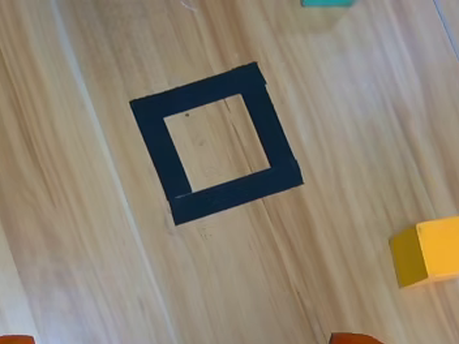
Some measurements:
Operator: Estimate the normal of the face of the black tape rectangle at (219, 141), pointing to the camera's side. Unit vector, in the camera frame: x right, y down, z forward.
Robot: x=0.16, y=-0.36, z=-0.92
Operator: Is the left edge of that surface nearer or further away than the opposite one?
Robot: Nearer.
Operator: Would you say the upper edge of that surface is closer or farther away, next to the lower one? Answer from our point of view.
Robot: Farther away.
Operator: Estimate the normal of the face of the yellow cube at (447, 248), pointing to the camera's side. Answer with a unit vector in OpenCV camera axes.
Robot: x=0.15, y=-0.36, z=-0.92
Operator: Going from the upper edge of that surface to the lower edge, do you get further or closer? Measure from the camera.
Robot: Closer.
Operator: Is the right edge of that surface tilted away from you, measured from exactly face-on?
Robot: Yes.
